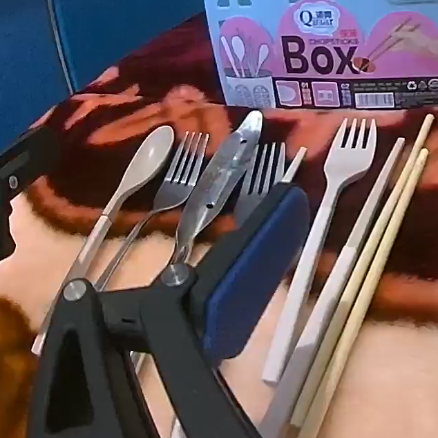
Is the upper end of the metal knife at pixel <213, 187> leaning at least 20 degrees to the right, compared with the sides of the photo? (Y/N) Y
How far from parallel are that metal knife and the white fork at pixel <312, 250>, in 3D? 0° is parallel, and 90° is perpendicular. 4 degrees
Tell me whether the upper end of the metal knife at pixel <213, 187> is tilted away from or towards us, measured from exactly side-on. away from us
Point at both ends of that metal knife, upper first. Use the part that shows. <261, 112> and <171, 264>
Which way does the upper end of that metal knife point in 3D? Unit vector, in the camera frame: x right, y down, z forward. x=0.40, y=-0.69, z=0.60
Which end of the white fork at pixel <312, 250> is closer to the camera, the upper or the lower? the lower end
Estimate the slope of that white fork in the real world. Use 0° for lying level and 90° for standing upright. 0 degrees
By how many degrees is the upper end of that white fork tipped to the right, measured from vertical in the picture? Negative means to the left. 20
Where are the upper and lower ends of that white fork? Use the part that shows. <364, 116> and <269, 383>
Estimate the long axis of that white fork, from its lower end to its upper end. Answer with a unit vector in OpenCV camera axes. x=0.45, y=-0.67, z=0.59
